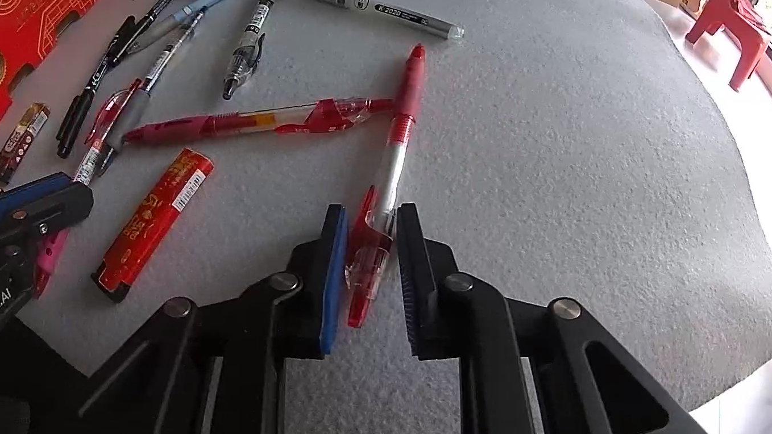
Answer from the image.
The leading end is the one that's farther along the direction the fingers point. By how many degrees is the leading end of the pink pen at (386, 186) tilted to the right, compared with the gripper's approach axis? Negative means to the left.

17

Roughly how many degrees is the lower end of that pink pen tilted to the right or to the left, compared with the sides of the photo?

to the left by 15 deg

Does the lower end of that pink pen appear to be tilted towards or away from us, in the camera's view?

towards us

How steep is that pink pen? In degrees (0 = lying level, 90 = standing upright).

2 deg

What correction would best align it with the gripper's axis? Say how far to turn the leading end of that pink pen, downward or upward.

turn it downward by 35 deg

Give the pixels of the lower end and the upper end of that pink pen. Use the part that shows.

(346, 325) and (422, 45)

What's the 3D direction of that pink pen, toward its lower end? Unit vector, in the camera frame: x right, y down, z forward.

(-0.22, 0.88, -0.42)

